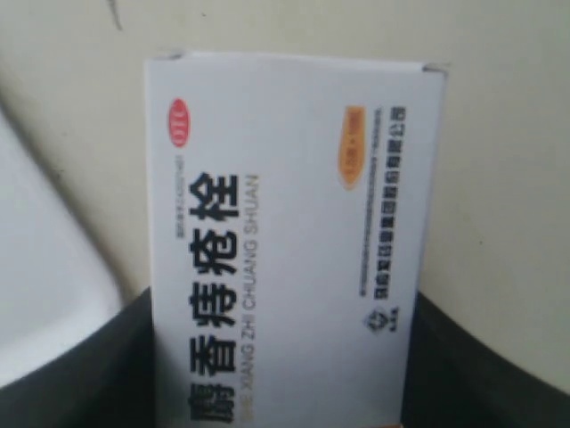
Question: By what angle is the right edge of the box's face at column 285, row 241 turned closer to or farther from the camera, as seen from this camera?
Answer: farther from the camera by 1 degree

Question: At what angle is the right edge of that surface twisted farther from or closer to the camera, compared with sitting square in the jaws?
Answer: farther from the camera by 1 degree

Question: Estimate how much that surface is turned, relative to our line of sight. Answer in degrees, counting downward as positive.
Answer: 22

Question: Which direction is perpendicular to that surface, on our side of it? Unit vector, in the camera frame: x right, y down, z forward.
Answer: (0.02, 0.31, -0.95)

